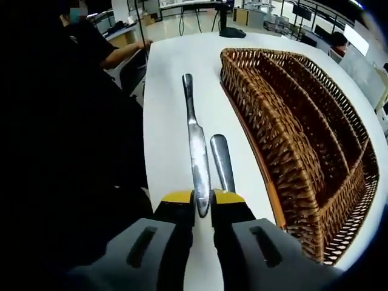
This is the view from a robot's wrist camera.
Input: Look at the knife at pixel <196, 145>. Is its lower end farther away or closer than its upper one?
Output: closer
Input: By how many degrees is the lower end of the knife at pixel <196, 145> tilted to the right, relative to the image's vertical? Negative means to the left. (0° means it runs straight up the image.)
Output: 9
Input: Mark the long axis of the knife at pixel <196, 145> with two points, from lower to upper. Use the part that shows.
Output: <208, 216> and <185, 74>
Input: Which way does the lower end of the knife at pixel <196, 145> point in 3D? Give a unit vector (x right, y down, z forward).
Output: (0.13, 0.88, -0.45)
